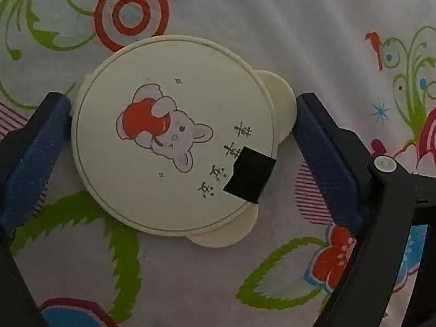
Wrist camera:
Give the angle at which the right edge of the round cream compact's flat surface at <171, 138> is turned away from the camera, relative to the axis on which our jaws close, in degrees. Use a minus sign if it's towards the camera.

-2

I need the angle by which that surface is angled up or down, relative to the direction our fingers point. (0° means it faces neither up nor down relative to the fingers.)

Up by 34 degrees

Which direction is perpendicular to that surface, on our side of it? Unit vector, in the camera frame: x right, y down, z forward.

[0.08, 0.14, -0.99]

